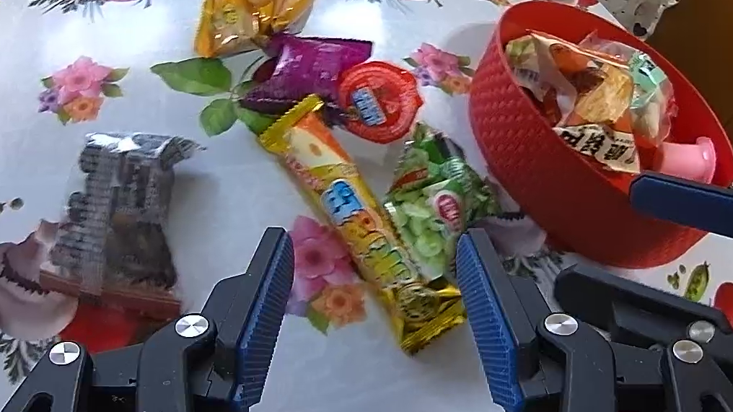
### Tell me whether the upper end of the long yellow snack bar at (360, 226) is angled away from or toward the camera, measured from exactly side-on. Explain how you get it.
Ends: upper (287, 110); lower (436, 338)
Axis, lower to upper (right, down, forward): [-0.52, -0.79, 0.33]
Result: Away from the camera

